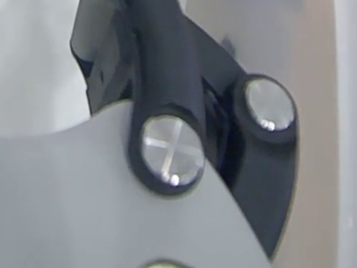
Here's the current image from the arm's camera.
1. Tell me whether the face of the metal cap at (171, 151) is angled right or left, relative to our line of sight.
Right
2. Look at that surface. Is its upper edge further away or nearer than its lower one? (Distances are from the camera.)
Further away
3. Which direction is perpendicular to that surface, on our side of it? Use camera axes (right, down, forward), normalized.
x=0.33, y=-0.43, z=-0.84
